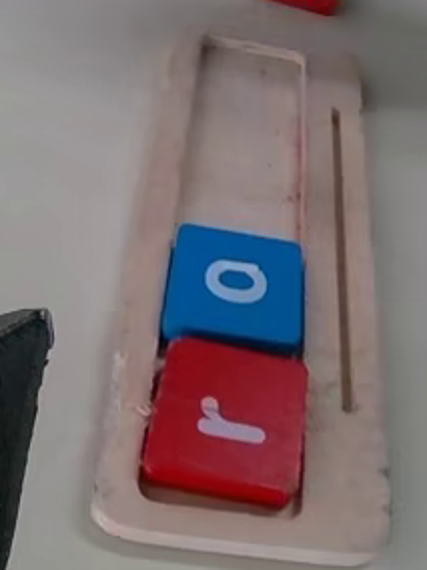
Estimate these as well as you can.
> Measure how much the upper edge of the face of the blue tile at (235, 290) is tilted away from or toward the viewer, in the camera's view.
Away by 39°
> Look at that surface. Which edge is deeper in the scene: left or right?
Right
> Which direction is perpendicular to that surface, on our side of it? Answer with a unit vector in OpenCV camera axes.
[0.16, -0.62, -0.77]
